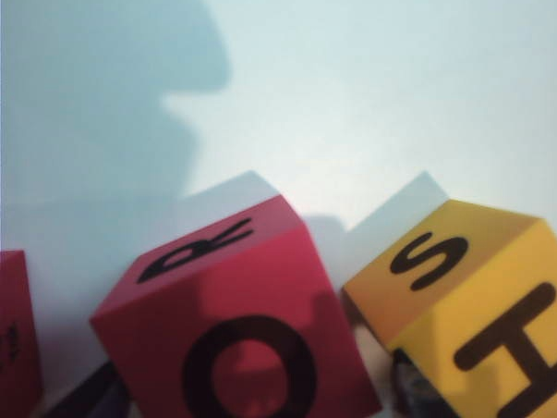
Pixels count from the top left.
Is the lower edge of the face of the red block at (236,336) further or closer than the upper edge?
Further
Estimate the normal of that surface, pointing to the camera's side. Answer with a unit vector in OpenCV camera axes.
x=0.09, y=0.14, z=-0.99
